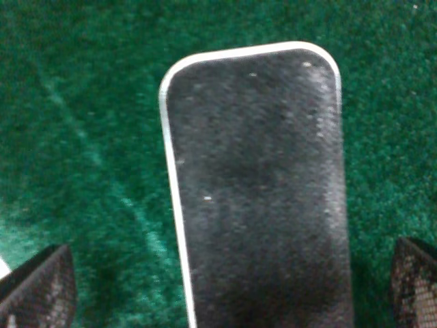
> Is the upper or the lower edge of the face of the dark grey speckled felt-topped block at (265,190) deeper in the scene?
Lower
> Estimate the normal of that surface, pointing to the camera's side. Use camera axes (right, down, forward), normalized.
x=-0.01, y=0.18, z=-0.98
